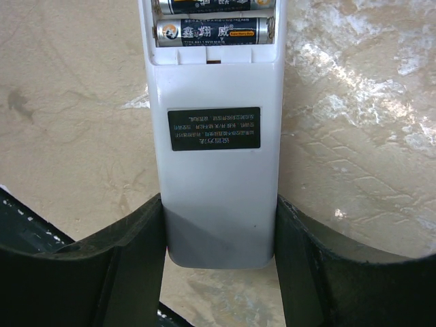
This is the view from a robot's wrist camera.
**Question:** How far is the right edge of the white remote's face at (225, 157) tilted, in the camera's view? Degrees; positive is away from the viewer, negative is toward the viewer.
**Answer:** -2

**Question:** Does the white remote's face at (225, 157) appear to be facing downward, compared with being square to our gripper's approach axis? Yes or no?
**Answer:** no

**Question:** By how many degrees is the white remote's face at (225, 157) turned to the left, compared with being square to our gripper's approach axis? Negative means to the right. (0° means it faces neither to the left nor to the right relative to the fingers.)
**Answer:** 3

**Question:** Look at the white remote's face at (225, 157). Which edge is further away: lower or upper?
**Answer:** the lower edge

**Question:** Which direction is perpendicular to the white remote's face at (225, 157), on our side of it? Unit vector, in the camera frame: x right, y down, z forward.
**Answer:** (-0.06, 0.33, -0.94)

